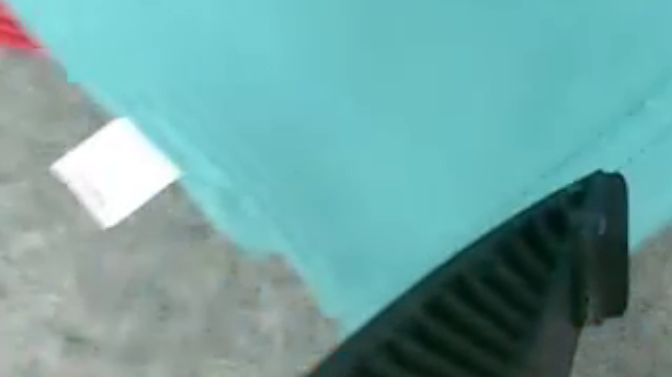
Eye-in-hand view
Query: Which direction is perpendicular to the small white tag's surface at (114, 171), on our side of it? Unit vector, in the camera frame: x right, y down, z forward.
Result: (-0.27, 0.30, -0.92)
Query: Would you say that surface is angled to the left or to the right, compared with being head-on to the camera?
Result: left
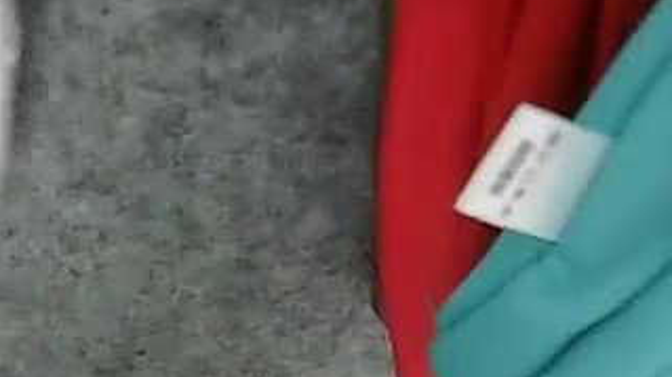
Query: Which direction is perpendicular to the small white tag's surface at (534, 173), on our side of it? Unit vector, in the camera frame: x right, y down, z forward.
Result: (0.46, 0.40, -0.79)
